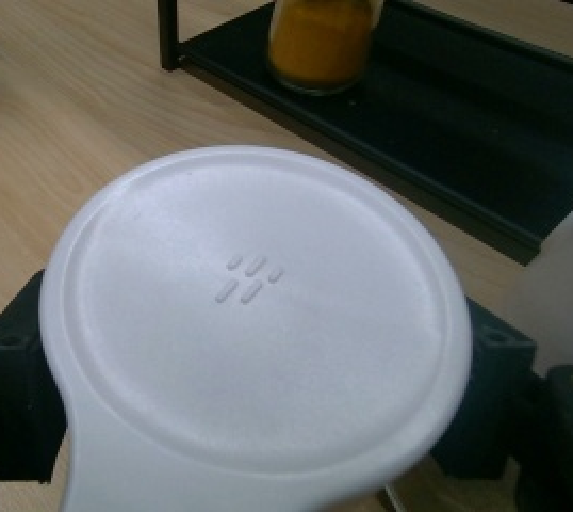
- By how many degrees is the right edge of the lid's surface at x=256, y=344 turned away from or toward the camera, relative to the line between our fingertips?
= 2 degrees toward
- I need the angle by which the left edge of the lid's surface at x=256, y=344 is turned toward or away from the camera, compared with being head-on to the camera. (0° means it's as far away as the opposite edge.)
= 7 degrees toward
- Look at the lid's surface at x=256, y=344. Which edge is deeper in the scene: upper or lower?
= Upper
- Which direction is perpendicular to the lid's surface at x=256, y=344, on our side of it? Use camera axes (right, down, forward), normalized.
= [0.16, -0.58, -0.80]
